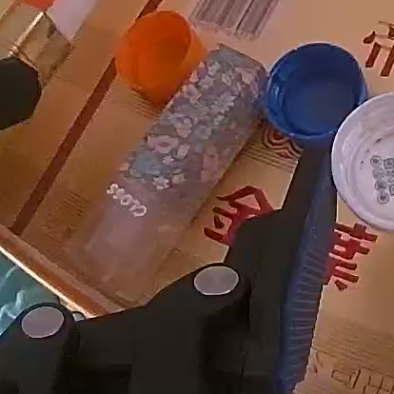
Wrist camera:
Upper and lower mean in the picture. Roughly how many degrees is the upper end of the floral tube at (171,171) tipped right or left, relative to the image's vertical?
34 degrees right
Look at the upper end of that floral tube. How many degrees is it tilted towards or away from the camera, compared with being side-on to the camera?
4 degrees away from the camera
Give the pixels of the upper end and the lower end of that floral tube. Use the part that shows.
(251,56) and (96,288)
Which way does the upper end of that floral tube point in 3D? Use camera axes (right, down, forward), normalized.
(0.55, -0.83, 0.06)
